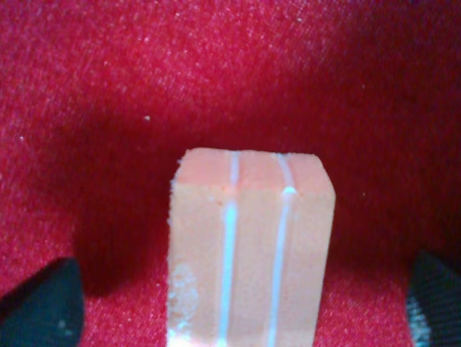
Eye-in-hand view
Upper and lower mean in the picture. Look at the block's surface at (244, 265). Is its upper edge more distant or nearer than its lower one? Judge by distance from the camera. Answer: nearer
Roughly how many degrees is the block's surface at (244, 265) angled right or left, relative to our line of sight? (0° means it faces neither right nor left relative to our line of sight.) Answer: 0 degrees
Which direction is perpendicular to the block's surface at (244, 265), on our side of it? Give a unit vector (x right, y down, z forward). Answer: x=-0.03, y=0.36, z=-0.93
